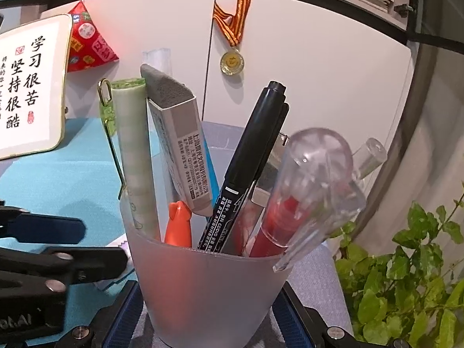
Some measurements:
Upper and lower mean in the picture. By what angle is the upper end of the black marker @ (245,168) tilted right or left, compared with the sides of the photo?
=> 23° right.
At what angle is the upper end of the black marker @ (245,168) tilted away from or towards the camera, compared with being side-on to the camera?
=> 3° away.
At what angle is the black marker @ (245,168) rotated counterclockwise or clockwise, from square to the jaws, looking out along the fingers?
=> 22° clockwise.
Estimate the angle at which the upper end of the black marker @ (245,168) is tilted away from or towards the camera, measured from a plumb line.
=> 30° away.
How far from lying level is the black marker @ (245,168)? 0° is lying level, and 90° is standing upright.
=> 58°.
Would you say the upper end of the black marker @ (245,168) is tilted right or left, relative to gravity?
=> Right.
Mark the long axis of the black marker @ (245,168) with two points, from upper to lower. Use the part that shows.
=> (281,83) and (207,253)
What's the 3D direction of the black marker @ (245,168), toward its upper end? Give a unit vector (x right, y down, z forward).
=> (0.40, -0.92, 0.00)
